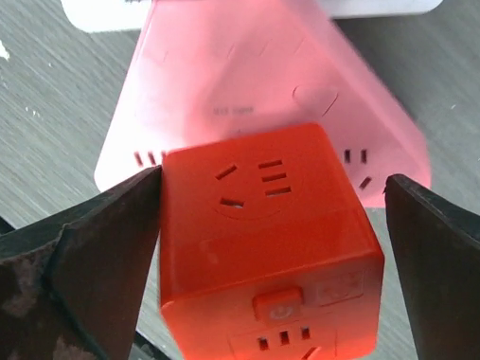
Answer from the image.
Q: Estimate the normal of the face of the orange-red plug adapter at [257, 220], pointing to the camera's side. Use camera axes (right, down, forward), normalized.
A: x=-0.16, y=-0.67, z=-0.72
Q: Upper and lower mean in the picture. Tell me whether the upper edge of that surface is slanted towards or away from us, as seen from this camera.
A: away
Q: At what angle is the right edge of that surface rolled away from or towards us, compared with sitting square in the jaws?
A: 5 deg towards
